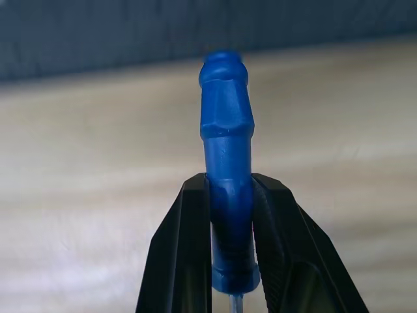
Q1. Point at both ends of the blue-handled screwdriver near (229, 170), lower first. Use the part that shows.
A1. (234, 294) and (224, 52)

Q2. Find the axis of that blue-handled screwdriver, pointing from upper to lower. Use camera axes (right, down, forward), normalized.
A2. [0.04, 0.99, -0.10]

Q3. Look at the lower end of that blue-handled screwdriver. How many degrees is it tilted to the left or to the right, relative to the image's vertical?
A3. 3 deg to the right

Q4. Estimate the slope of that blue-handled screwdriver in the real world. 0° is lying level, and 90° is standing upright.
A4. 17 deg

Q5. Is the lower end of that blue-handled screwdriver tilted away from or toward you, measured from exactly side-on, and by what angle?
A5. 3 deg toward me

